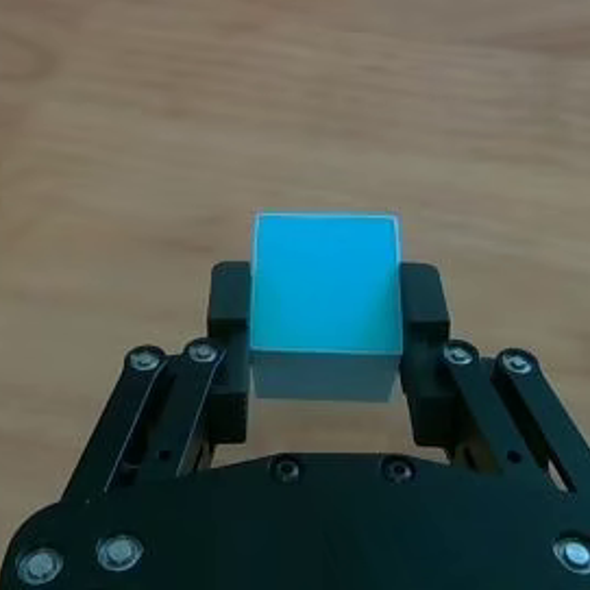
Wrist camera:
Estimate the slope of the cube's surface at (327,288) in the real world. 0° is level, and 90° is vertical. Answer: 4 degrees
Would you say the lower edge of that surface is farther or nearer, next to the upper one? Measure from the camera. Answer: nearer
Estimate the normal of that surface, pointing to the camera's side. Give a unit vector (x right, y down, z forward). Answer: (-0.02, -0.45, -0.89)
